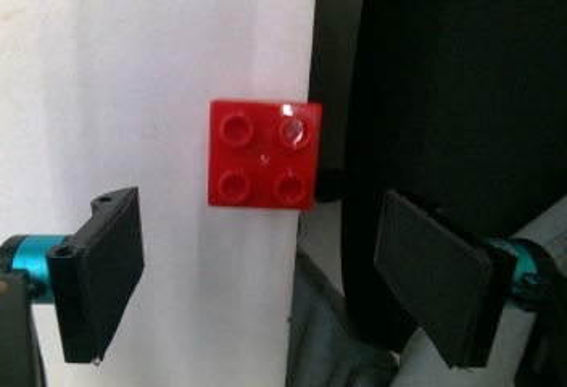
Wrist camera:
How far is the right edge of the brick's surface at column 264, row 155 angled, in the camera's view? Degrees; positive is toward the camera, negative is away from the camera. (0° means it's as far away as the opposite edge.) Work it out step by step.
Normal (right, down, forward): (0.14, 0.24, -0.96)
Result: -5

